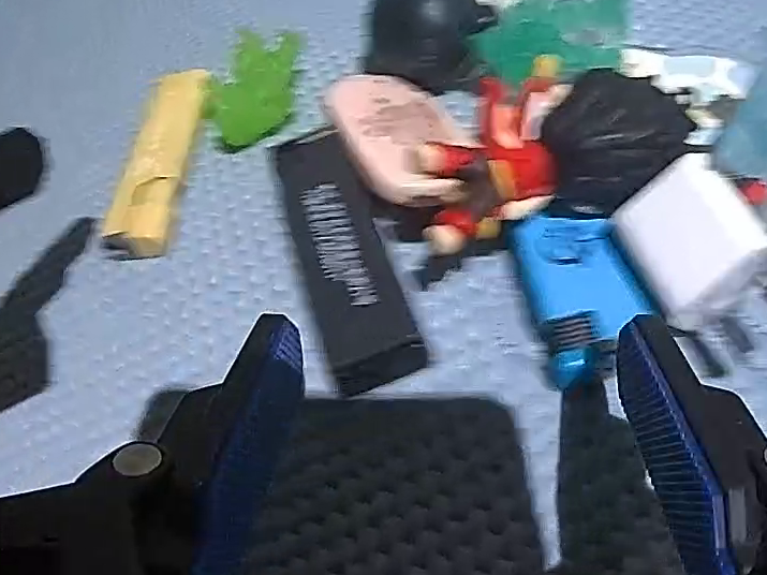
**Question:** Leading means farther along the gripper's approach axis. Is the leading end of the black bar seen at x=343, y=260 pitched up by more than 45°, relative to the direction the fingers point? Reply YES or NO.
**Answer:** NO

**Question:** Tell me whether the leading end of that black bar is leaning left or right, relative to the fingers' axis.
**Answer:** left

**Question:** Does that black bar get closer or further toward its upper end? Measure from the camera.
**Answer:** further

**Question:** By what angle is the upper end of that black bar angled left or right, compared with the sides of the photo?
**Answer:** left by 19°

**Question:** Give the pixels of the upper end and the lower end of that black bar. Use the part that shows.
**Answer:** x=302, y=134 and x=387, y=384

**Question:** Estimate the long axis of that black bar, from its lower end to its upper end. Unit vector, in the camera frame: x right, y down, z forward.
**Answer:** [-0.29, -0.77, 0.56]

